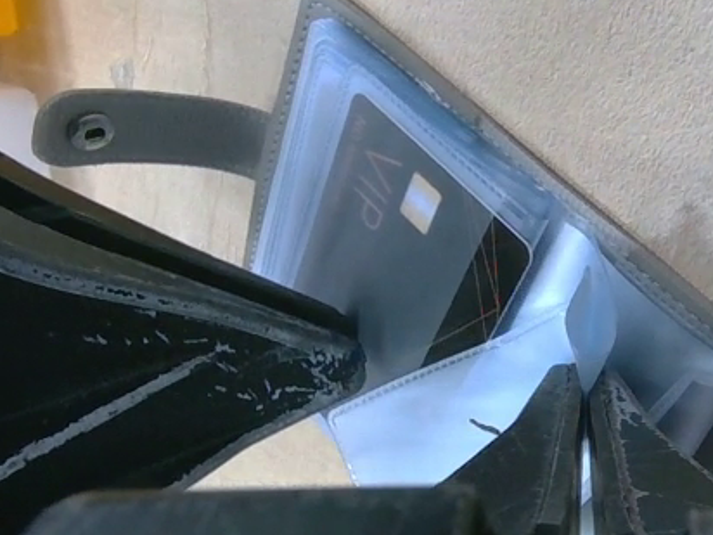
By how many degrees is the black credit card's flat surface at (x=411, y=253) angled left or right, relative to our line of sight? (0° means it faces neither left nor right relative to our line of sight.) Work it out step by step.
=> Normal (right, down, forward): x=-0.77, y=0.13, z=-0.63
Result: 47 degrees left
